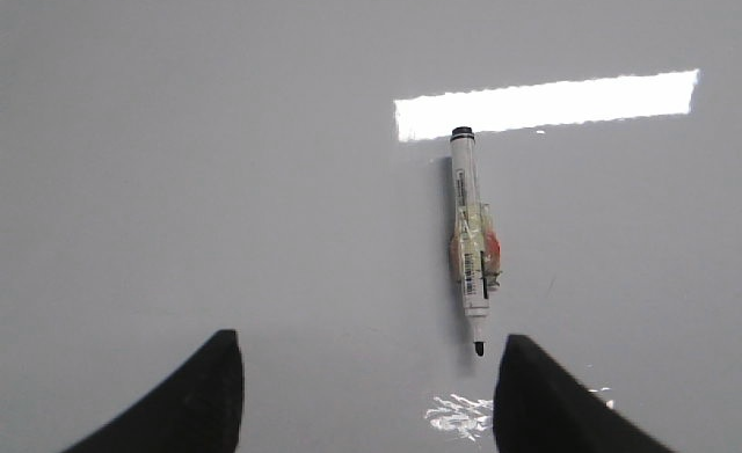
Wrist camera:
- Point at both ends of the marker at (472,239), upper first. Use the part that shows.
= (462,126) and (482,356)
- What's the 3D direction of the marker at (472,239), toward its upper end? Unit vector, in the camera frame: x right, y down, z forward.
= x=-0.04, y=-0.97, z=0.22
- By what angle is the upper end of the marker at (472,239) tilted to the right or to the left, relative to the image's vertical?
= 5 degrees to the left
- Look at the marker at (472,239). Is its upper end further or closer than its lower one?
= Further
